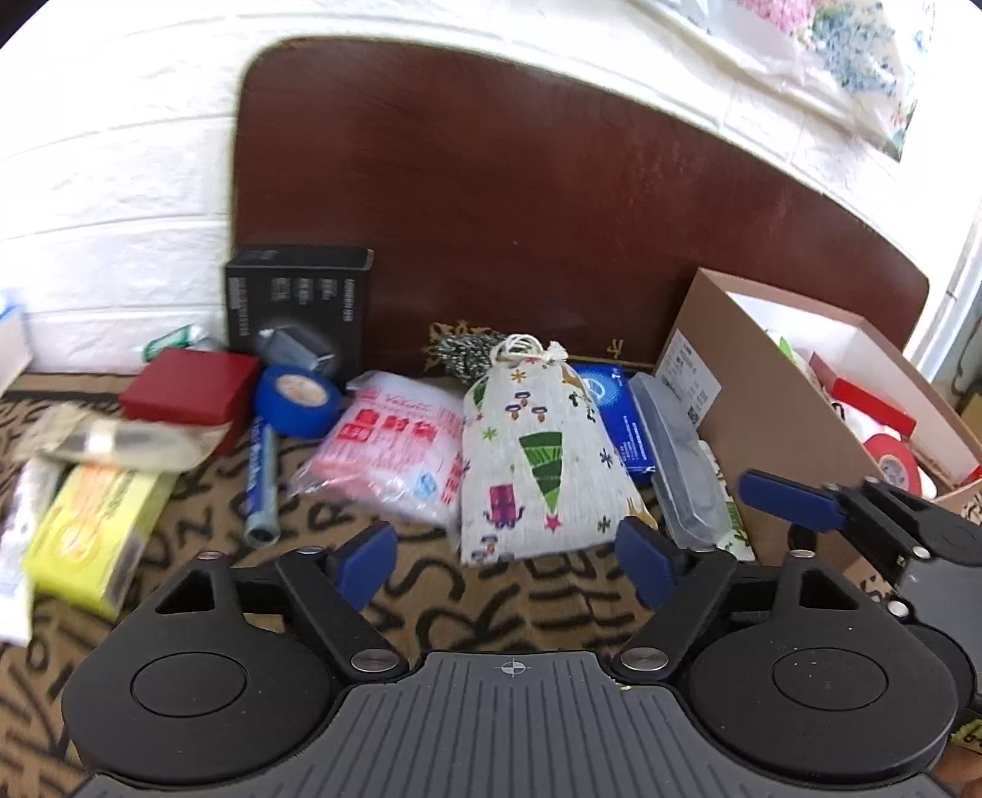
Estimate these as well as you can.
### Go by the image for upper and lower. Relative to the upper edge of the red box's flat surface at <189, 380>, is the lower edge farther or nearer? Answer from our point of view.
nearer

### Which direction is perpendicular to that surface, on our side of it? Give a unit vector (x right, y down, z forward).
x=0.23, y=-0.81, z=-0.53

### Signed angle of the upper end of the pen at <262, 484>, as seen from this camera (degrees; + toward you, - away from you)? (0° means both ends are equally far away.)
-46

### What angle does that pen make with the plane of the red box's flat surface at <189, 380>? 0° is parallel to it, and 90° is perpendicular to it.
1°

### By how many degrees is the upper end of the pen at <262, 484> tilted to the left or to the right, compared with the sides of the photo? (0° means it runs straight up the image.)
to the right by 1°

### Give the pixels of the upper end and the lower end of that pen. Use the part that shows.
<264, 420> and <262, 547>

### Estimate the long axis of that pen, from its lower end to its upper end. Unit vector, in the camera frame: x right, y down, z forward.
x=-0.34, y=-0.57, z=0.75

